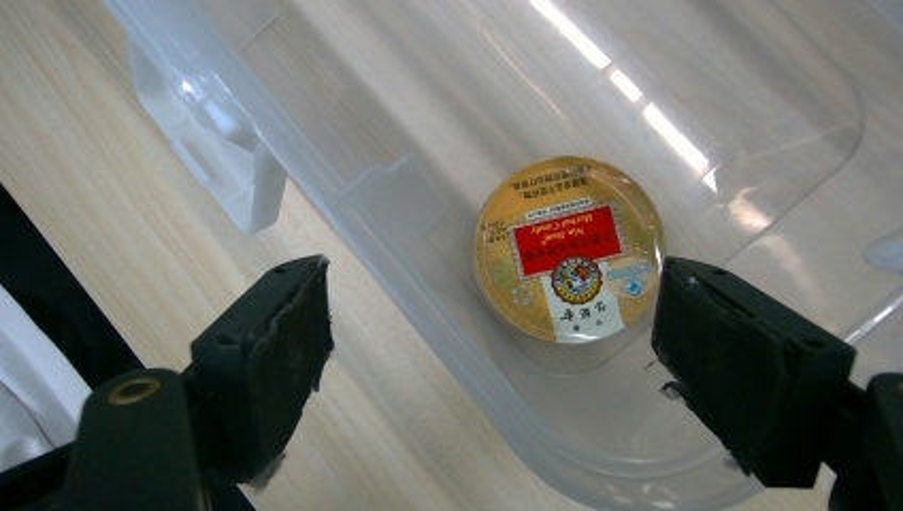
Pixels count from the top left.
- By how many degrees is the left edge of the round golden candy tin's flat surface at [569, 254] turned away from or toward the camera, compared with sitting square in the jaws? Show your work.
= Normal (right, down, forward): x=-0.09, y=-0.05, z=-0.99
Line between the fingertips: x=1.00, y=0.01, z=0.01
Result: 6 degrees away
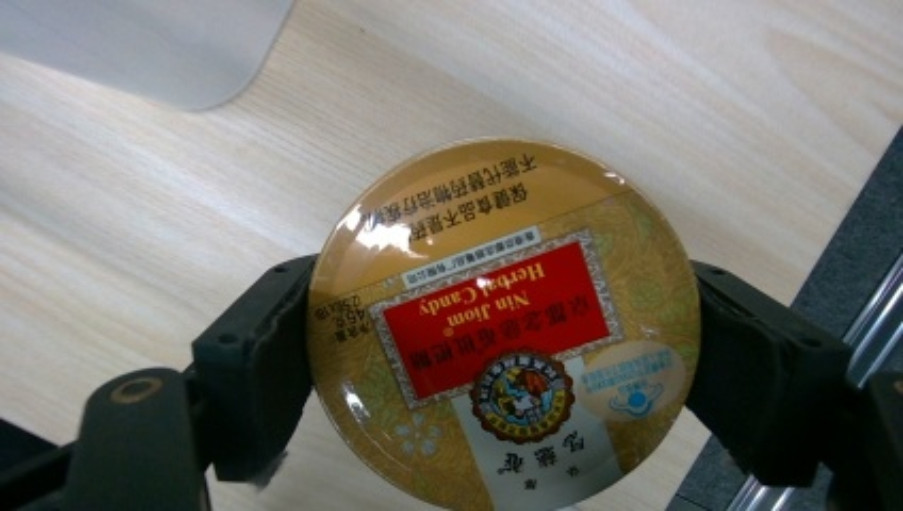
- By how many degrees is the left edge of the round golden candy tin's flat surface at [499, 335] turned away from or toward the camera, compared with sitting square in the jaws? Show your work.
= Normal (right, down, forward): x=-0.02, y=0.13, z=-0.99
Line between the fingertips: x=1.00, y=0.01, z=0.01
Result: 2 degrees away
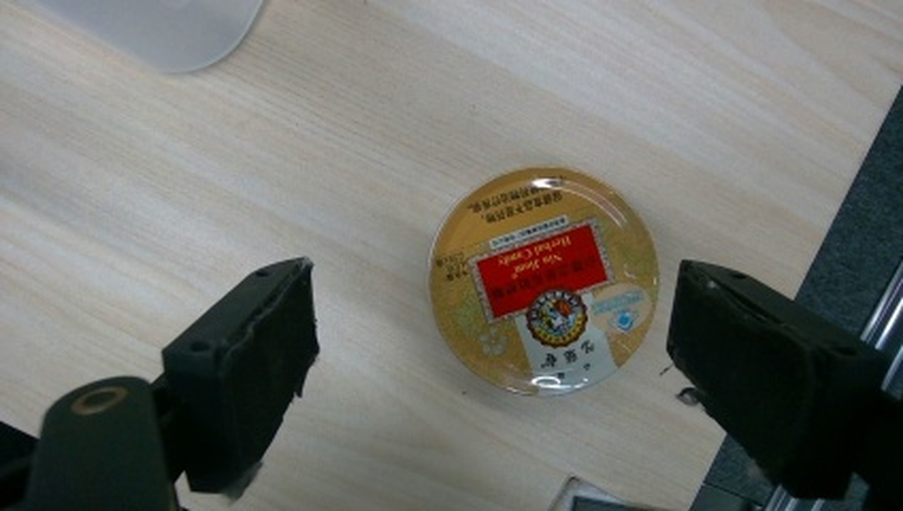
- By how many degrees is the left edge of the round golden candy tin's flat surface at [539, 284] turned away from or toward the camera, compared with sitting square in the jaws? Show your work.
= Normal (right, down, forward): x=0.02, y=0.00, z=-1.00
Line between the fingertips: x=1.00, y=0.01, z=0.01
Result: 1 degree toward
